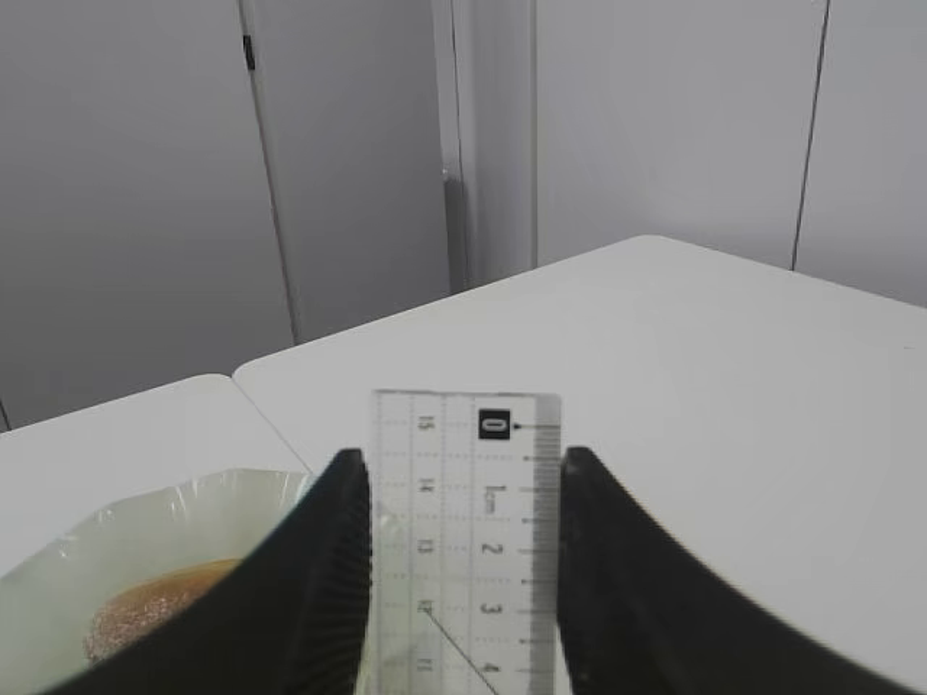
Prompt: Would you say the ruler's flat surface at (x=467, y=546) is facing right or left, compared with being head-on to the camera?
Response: Left

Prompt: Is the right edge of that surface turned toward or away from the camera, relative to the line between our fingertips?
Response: Toward

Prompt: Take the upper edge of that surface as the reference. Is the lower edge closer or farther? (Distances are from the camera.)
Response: Farther

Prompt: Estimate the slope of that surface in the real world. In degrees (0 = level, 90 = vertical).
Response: 69 deg

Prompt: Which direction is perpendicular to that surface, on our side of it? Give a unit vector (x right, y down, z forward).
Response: (-0.16, 0.09, -0.98)

